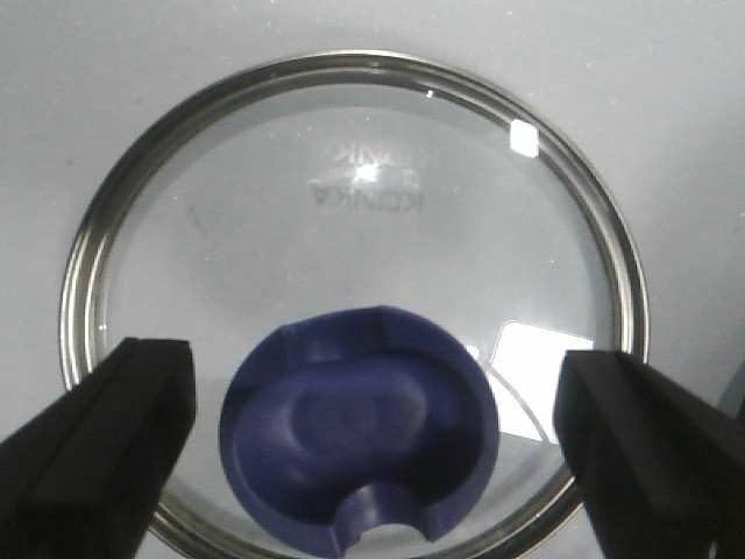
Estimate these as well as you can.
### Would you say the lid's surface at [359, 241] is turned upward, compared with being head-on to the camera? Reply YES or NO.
NO

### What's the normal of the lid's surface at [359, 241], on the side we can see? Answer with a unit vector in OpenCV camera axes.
[0.01, 0.24, -0.97]

